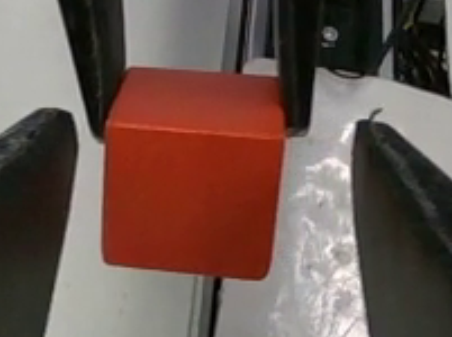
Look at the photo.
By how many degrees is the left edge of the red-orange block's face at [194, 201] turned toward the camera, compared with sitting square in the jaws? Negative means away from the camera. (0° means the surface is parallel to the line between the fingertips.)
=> -1
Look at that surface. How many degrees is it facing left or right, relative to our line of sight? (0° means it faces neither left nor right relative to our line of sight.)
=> 4° left
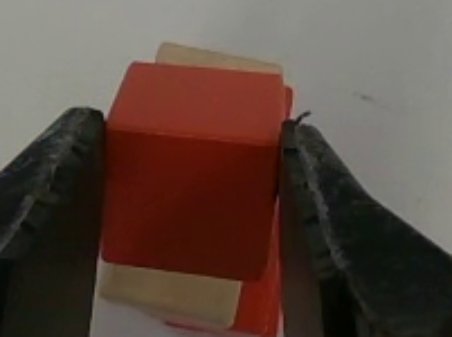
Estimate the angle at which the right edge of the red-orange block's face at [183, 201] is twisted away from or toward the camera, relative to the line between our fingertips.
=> 4° toward
